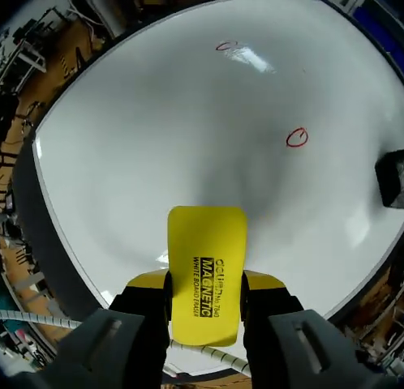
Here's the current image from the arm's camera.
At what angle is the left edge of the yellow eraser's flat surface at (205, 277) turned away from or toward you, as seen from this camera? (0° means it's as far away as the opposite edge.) 2 deg away from me
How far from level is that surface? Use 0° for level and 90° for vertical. 7 deg
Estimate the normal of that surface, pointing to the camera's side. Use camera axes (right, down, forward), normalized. x=-0.06, y=-0.11, z=-0.99
